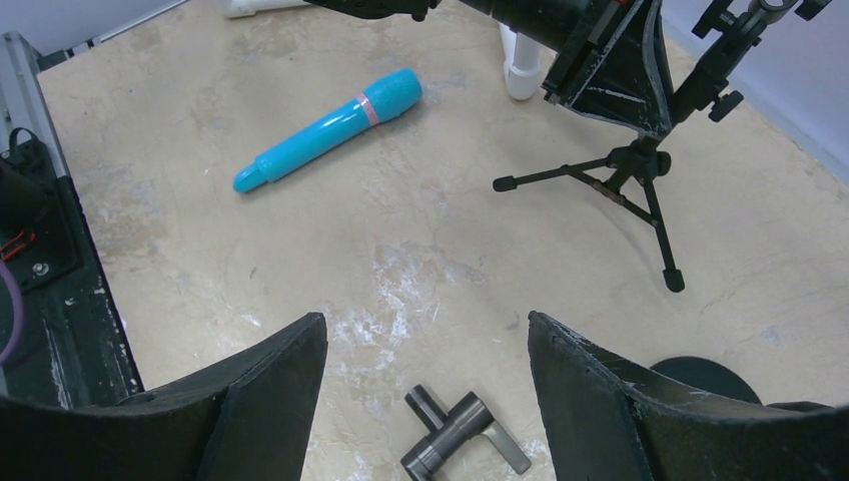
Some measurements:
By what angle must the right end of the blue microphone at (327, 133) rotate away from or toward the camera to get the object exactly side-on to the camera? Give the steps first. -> Ends: right (418, 81); left (233, 188)
Axis, left to right (right, down, forward): [0.85, -0.52, 0.06]
Result: 0 degrees
